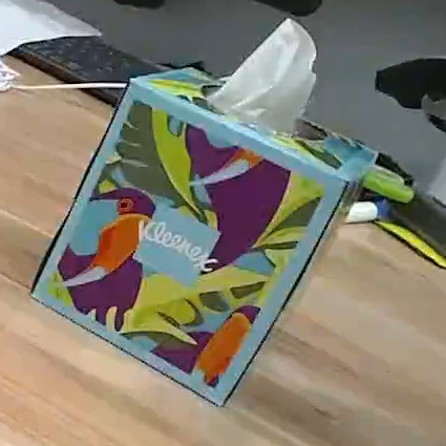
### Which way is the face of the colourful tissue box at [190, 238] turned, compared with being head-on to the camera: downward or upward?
Down.

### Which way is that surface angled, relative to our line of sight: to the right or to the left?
Left.

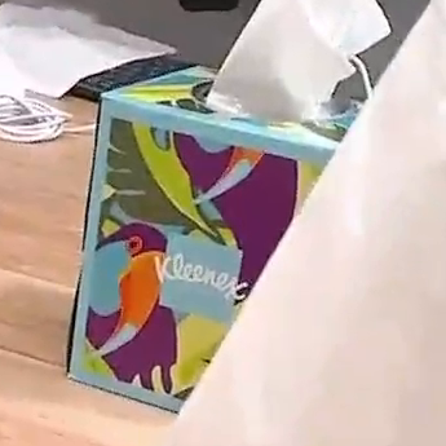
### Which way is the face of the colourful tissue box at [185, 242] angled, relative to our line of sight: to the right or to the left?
Left.

